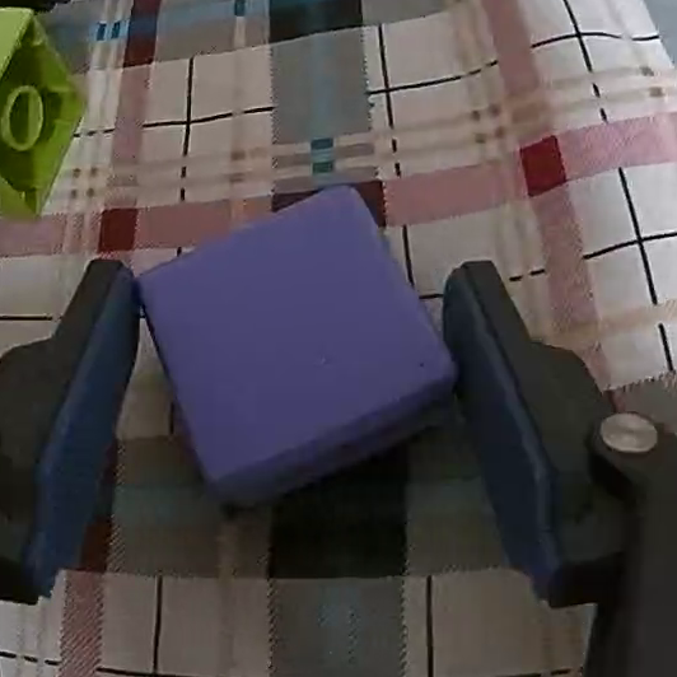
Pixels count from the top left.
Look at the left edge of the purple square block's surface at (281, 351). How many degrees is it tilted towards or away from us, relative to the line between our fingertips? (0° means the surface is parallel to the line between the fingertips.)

away by 8 degrees

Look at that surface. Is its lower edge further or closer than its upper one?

closer

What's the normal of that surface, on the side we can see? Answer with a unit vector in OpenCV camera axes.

(-0.08, -0.37, -0.92)

